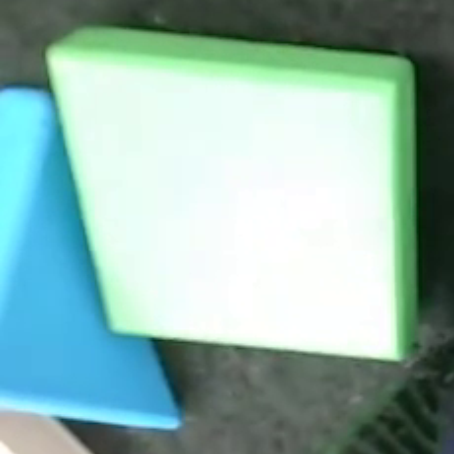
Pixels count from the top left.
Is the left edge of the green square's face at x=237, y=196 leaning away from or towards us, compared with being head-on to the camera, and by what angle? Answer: 28° away
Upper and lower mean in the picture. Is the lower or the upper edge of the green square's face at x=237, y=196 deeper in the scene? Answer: lower
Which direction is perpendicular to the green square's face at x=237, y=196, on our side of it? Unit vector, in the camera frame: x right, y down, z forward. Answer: [-0.42, 0.49, -0.77]
